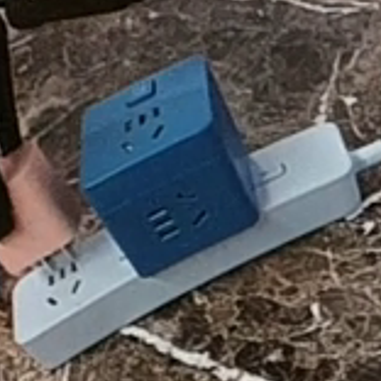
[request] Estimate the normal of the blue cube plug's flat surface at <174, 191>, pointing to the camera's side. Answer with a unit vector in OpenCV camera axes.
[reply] (0.11, 0.62, -0.77)
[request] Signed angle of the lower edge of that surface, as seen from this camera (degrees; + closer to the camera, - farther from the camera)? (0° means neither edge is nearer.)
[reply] -39
